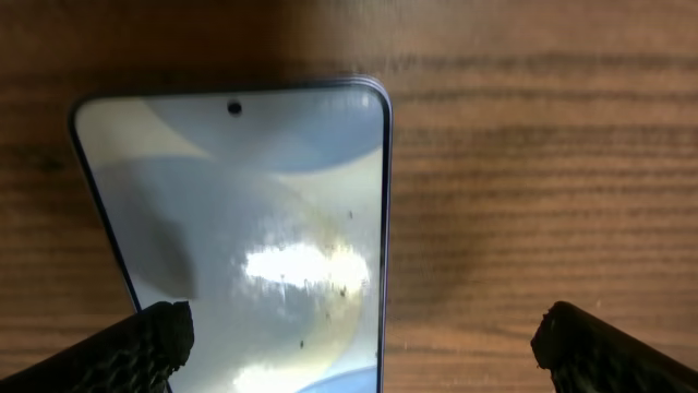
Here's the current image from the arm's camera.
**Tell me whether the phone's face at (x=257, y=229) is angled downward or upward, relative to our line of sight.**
Down.

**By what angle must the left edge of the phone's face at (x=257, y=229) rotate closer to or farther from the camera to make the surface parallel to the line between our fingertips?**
Turn it 7° farther from the camera.

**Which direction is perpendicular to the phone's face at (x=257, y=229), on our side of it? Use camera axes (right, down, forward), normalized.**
[0.12, 0.42, -0.90]

